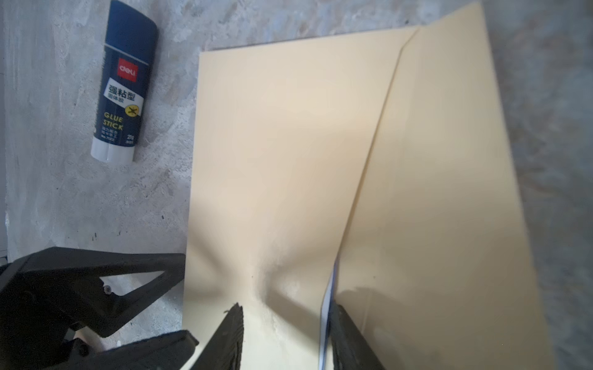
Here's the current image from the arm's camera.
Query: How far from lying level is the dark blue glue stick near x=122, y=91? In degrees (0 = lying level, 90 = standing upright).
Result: 1°
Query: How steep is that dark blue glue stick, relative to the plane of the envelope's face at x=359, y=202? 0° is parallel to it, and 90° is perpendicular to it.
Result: 0°
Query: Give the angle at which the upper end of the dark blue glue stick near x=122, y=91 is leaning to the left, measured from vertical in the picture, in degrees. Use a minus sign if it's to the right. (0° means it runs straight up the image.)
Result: -10
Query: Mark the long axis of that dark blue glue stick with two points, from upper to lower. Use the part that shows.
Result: x=135, y=9 and x=110, y=162
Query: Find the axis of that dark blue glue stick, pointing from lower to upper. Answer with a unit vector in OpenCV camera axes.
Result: (0.40, -0.90, -0.18)
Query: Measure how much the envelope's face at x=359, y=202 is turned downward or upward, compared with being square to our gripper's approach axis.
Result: up by 23°
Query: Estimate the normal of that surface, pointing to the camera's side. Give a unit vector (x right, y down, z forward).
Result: (-0.41, 0.00, -0.91)
